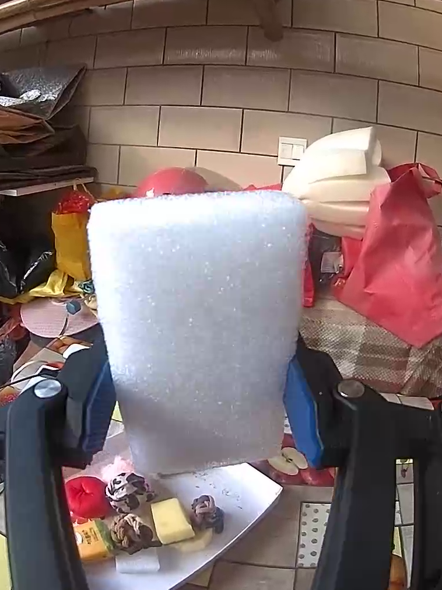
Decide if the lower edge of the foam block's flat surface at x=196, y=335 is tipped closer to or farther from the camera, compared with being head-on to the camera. Farther.
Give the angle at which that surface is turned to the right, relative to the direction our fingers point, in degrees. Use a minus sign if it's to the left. 6
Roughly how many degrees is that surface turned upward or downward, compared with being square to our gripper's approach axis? Down by 1°.
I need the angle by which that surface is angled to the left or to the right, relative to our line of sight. Right by 7°.
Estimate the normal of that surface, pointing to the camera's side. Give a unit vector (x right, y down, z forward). (0.16, 0.44, -0.88)
